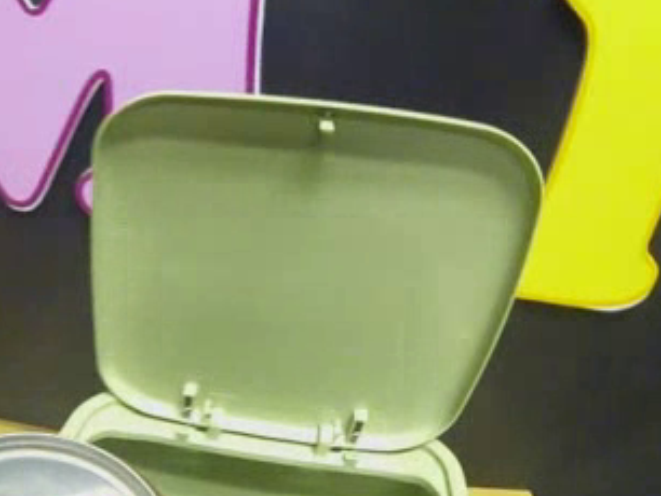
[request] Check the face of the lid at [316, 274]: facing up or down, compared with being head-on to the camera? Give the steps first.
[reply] Normal (right, down, forward): (-0.05, 0.44, -0.90)
Result: Down
